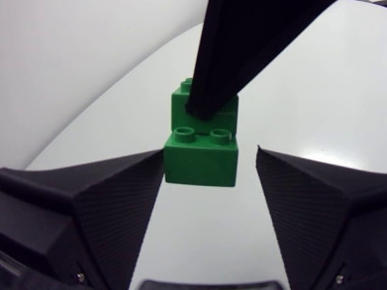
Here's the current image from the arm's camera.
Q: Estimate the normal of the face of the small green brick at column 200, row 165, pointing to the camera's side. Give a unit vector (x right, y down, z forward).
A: [-0.14, 0.43, -0.89]
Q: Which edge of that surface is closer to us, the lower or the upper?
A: Upper
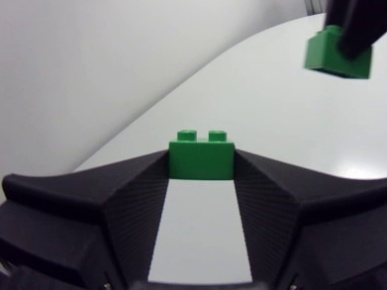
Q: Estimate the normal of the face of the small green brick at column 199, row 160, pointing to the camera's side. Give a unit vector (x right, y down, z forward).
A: [-0.04, 0.21, -0.98]
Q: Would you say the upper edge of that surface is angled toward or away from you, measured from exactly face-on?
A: Toward
